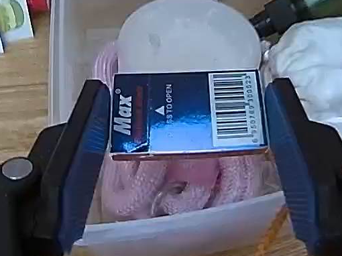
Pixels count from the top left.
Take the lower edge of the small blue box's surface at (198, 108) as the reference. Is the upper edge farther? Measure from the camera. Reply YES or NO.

YES

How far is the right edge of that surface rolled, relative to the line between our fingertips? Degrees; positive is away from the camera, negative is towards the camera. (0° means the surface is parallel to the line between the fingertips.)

-2

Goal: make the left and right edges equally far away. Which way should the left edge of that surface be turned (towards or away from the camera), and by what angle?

0 degrees

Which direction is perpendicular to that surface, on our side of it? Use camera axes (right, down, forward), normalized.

(-0.05, -0.37, -0.93)

